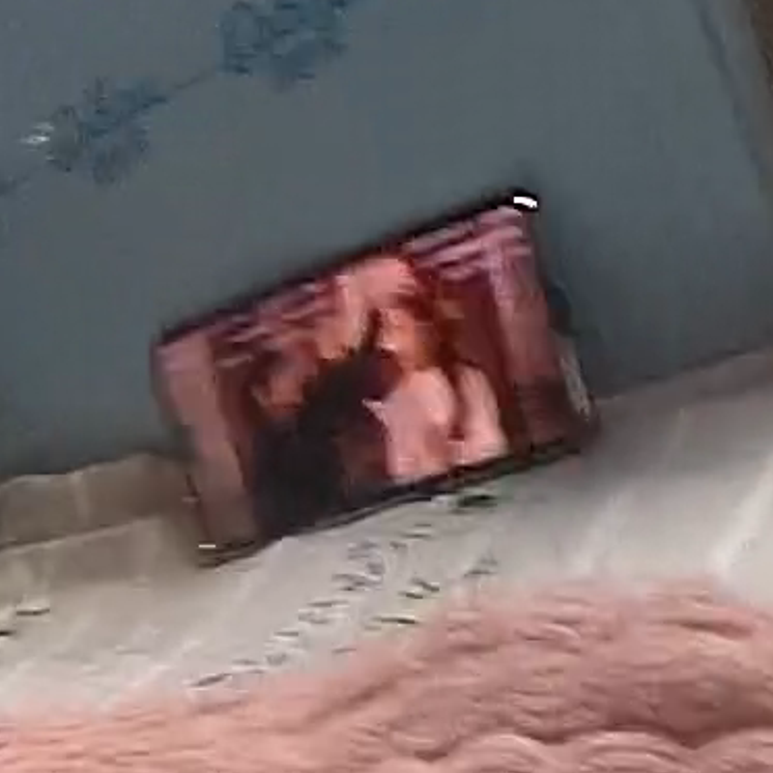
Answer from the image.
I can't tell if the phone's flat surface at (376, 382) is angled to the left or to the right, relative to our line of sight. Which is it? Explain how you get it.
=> Normal (right, down, forward): (-0.57, 0.12, -0.82)
Result: To the left
